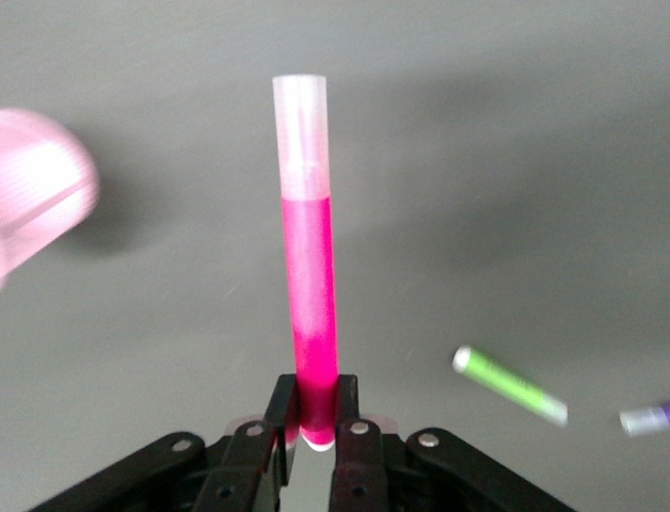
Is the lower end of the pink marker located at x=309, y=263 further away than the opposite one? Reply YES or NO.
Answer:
YES
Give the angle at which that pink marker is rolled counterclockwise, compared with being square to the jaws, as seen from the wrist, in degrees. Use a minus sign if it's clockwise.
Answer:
1
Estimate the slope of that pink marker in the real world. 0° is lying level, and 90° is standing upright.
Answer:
14 deg
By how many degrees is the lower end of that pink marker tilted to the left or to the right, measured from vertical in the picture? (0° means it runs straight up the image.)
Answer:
4 deg right
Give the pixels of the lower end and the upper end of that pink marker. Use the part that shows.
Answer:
x=321, y=450 and x=298, y=75
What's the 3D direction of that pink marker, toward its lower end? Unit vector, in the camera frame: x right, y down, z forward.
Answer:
x=0.04, y=0.97, z=0.25
